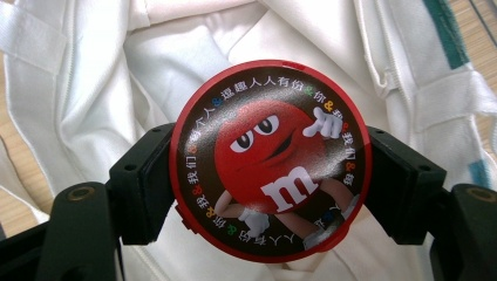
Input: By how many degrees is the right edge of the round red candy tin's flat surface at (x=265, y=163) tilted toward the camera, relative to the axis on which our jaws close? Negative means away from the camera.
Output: -1
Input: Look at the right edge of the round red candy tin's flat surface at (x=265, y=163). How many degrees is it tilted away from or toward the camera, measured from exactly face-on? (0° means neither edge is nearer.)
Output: 4° away
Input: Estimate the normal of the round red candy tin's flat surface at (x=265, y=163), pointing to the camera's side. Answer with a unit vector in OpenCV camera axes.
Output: [0.01, -0.02, -1.00]
